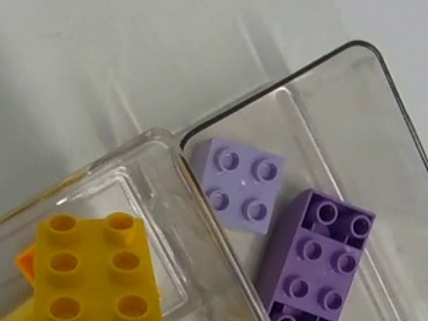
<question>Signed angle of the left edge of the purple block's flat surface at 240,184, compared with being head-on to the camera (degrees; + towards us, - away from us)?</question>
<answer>22</answer>
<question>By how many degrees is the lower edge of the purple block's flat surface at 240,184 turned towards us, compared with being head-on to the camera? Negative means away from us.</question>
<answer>1</answer>
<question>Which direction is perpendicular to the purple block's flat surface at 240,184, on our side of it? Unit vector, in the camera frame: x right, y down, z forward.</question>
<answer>(0.33, -0.06, -0.94)</answer>
